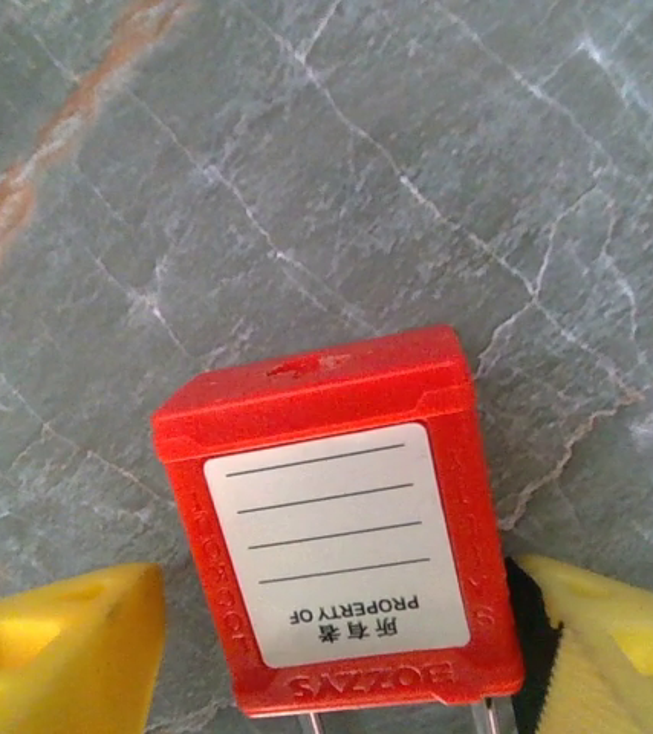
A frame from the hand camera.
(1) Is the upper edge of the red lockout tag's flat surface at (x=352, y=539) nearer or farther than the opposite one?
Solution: nearer
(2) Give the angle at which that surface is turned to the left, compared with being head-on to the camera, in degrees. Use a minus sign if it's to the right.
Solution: 5
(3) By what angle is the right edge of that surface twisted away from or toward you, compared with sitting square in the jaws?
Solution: 6° toward me
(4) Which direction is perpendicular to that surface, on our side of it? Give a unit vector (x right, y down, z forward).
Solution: x=-0.12, y=0.26, z=-0.96
